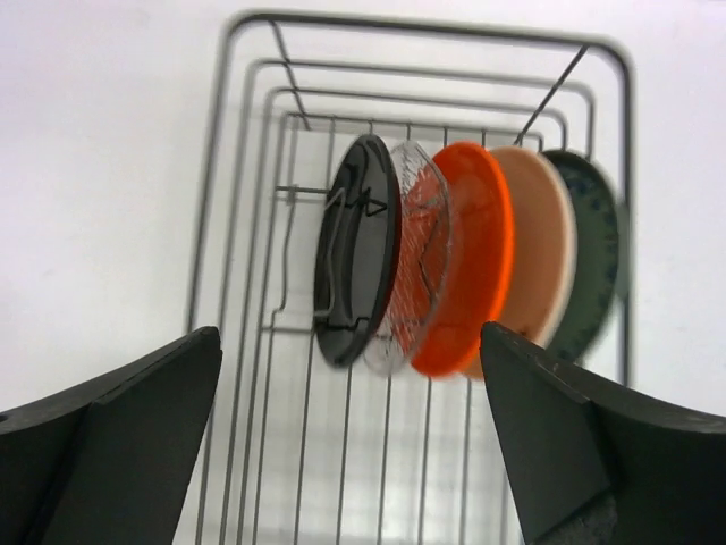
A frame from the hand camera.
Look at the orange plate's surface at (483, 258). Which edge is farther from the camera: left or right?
The left edge.

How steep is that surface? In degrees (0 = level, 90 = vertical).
67°.

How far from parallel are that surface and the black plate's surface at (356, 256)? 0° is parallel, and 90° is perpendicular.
1°.

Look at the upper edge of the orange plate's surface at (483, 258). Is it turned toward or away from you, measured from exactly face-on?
Away from me.

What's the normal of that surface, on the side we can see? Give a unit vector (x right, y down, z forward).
[-0.92, -0.12, -0.38]

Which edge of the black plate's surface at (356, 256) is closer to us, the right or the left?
The right edge.

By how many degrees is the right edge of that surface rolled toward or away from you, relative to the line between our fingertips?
Toward me by 65°.

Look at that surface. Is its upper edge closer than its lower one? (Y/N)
N

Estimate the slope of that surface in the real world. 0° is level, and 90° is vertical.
66°.

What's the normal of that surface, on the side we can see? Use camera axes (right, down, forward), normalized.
[-0.91, -0.12, -0.40]

